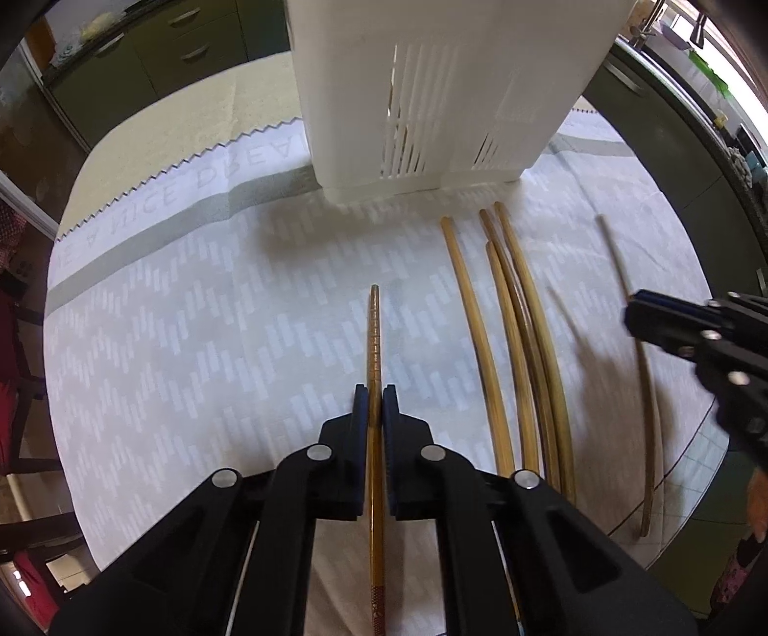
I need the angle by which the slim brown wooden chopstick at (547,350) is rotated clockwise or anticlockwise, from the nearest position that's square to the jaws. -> 13° anticlockwise
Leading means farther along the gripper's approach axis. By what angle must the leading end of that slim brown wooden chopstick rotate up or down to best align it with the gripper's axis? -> turn it 60° down
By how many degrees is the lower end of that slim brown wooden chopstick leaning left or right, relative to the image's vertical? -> 14° right
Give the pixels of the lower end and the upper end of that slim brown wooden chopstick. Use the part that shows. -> (569,504) and (495,202)
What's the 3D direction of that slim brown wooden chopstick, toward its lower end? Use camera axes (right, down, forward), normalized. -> [0.20, 0.95, -0.26]
